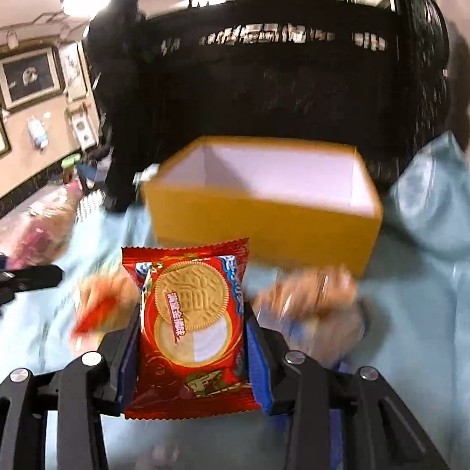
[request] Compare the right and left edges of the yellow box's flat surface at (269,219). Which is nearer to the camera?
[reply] The right edge
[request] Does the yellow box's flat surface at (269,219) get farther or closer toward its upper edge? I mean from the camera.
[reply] Closer
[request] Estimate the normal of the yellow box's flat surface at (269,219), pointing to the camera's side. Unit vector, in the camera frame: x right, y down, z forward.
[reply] (-0.30, 0.60, -0.74)
